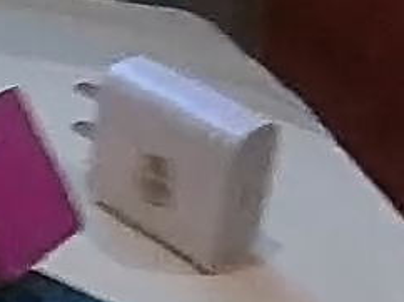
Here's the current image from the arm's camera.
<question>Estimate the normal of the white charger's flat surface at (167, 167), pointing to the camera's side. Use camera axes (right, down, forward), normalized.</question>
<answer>[-0.48, 0.25, -0.84]</answer>
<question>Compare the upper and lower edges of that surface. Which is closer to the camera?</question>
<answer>upper</answer>
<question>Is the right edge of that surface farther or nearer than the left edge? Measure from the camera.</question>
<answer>nearer</answer>
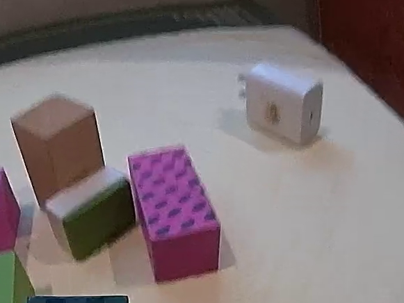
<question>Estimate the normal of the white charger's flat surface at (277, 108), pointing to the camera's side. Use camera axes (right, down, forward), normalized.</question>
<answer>[-0.63, 0.46, -0.63]</answer>
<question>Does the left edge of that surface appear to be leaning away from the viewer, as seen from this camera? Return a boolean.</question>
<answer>true</answer>
